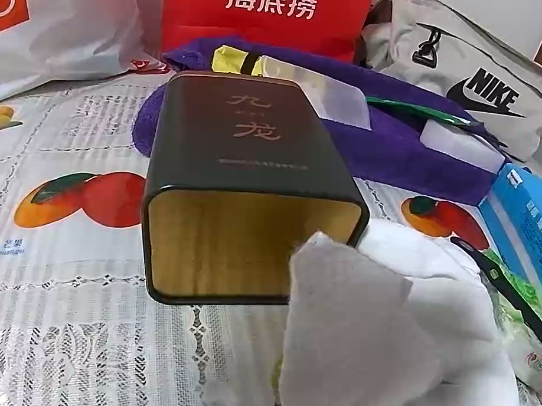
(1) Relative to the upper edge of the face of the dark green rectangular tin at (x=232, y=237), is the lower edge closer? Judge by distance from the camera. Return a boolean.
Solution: False
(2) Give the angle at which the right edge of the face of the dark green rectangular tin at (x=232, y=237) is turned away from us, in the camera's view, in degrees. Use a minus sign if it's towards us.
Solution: 6
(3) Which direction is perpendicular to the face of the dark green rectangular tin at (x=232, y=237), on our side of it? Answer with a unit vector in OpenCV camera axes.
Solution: [0.14, 0.63, -0.76]
